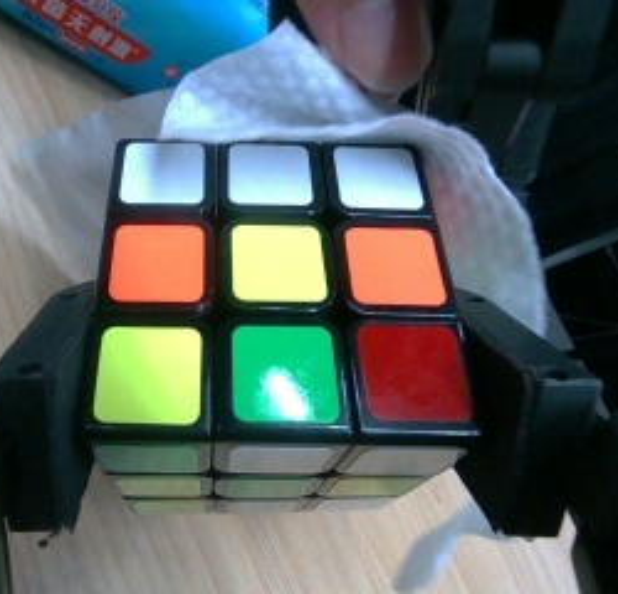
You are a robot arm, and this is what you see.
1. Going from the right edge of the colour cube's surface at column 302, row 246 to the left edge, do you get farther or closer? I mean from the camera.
Closer.
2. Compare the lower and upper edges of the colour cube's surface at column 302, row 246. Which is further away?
Upper.
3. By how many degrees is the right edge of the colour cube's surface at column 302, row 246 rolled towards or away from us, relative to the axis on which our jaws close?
1° towards.
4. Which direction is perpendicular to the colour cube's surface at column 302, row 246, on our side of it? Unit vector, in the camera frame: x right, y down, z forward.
(0.15, -0.43, -0.89)
